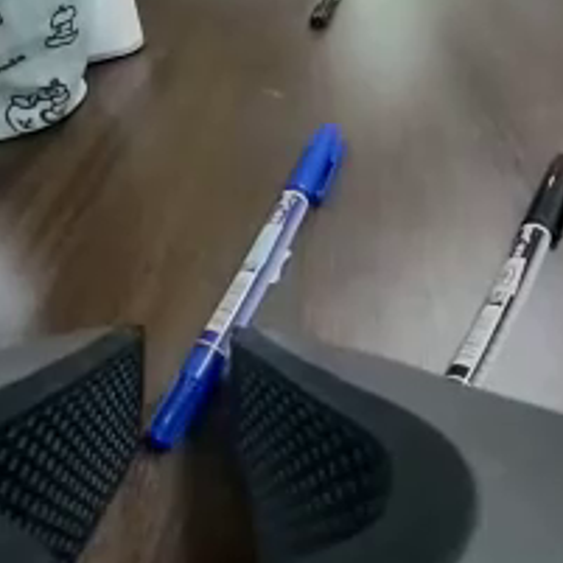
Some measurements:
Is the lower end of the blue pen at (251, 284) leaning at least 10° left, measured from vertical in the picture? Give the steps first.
Ends: lower (151, 445); upper (336, 126)
Result: Yes
